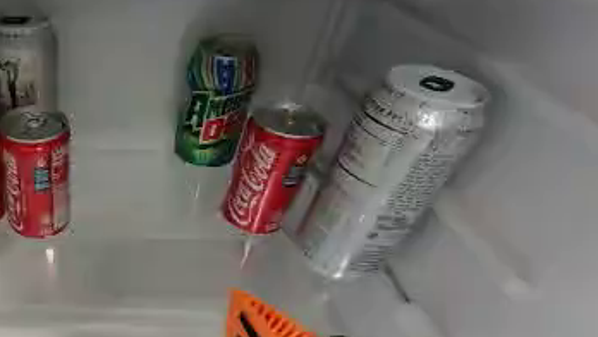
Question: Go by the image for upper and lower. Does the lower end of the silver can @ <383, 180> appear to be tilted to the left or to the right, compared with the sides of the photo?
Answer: To the left.

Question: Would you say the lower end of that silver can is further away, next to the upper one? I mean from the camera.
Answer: Yes.

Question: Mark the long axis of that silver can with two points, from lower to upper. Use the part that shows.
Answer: <322, 273> and <452, 71>

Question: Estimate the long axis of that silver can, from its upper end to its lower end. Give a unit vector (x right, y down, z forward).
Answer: [-0.33, 0.82, 0.47]

